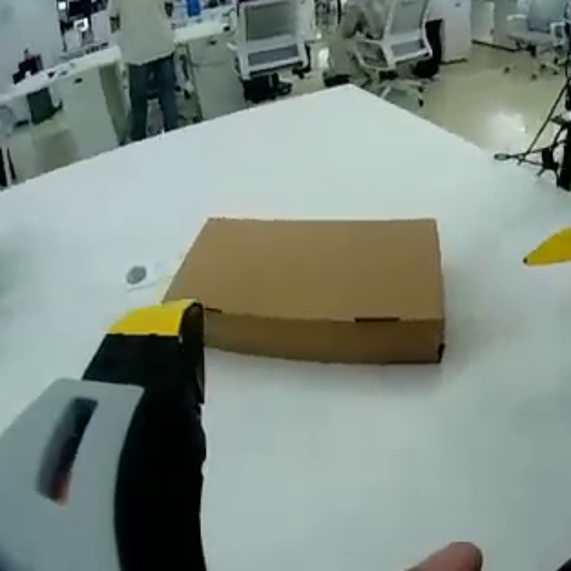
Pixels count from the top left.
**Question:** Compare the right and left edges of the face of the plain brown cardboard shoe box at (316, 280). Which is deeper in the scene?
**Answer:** Left.

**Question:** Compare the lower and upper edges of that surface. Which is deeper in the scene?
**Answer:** Upper.

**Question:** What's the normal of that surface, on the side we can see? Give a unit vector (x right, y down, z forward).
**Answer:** (-0.22, -0.68, -0.70)

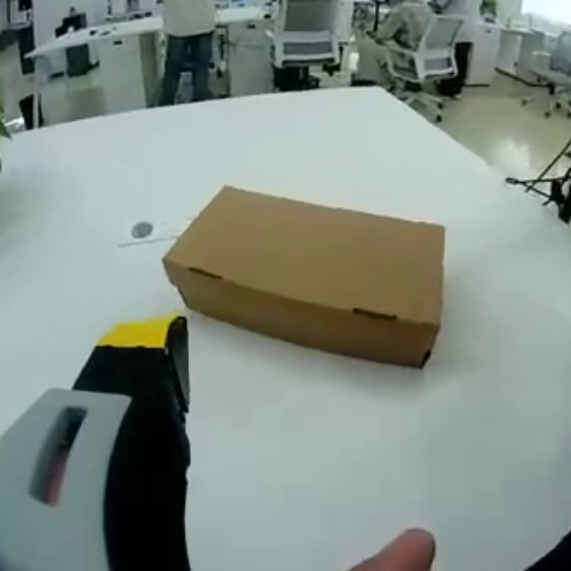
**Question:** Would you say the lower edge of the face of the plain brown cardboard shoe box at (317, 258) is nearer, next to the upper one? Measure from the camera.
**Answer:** Yes.

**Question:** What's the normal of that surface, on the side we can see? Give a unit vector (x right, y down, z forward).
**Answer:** (-0.08, -0.67, -0.74)

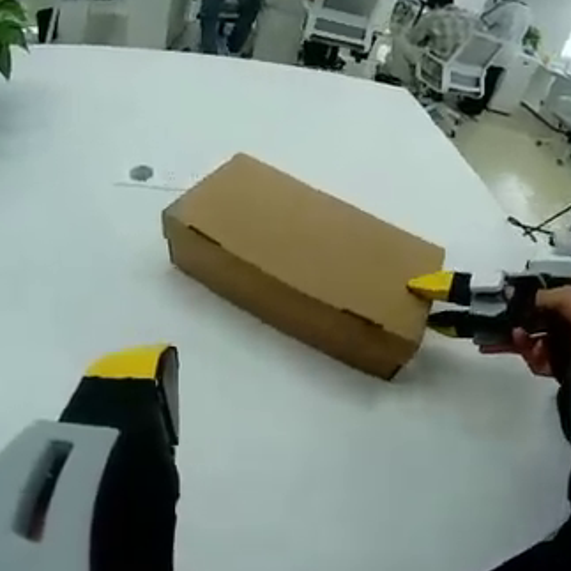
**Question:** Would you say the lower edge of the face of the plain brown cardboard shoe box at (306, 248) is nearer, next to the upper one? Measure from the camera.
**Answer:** Yes.

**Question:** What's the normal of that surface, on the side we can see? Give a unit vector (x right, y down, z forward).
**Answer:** (0.15, -0.61, -0.78)

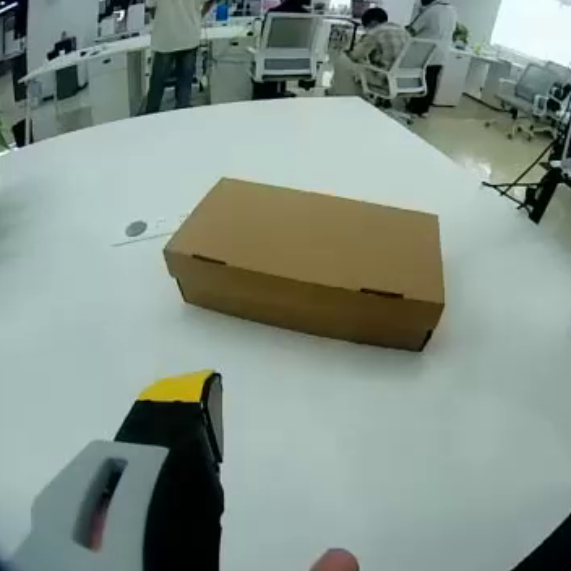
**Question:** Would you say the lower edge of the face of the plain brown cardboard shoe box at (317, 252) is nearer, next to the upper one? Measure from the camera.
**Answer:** Yes.

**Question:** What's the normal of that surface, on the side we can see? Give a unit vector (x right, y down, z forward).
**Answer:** (-0.04, -0.68, -0.73)

